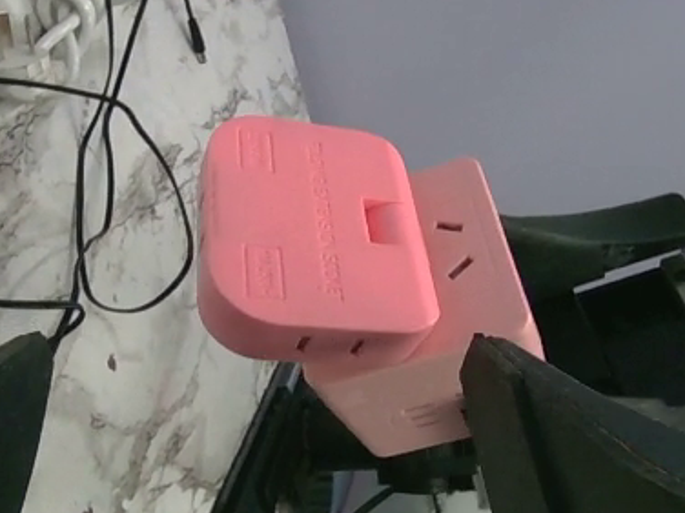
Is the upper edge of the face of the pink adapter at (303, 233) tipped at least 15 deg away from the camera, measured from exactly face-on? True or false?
true
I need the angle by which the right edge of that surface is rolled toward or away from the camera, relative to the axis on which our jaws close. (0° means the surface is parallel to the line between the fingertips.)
16 deg away from the camera
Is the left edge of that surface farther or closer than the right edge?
closer
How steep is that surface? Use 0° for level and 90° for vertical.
54 deg
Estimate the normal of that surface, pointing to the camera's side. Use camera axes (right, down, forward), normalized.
(0.32, -0.55, -0.77)
